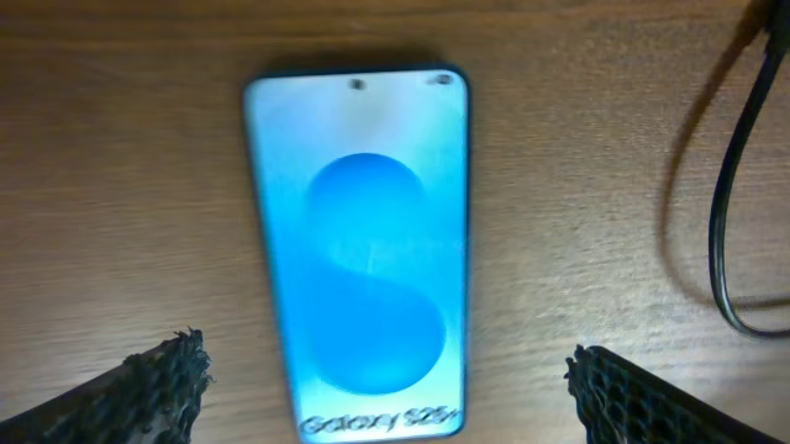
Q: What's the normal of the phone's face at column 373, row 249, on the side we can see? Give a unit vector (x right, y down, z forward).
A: x=0.07, y=0.31, z=-0.95
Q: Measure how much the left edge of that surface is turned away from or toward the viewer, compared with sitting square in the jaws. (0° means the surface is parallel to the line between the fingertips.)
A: 4° toward
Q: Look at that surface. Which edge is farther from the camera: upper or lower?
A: lower
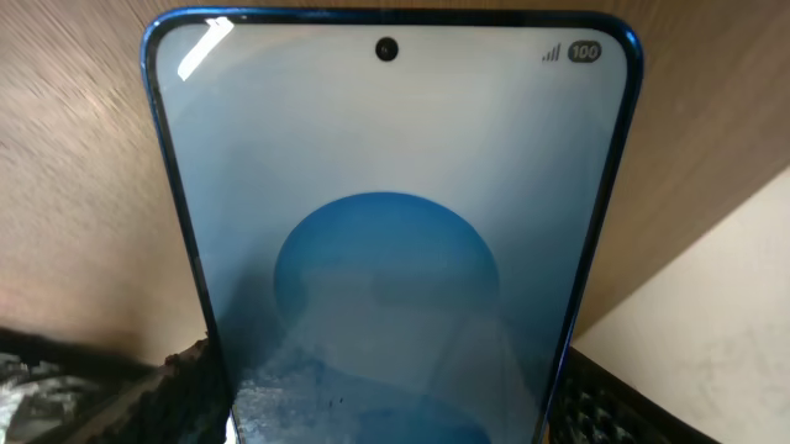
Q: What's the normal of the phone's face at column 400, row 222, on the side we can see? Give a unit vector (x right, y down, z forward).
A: x=-0.03, y=0.43, z=-0.90
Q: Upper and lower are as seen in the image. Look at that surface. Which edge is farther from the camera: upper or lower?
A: lower
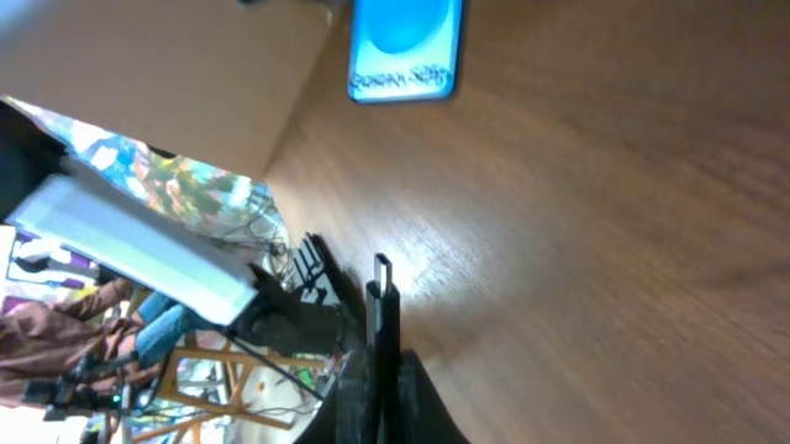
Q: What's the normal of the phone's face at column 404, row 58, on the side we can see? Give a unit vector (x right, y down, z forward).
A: x=-0.51, y=0.04, z=-0.86
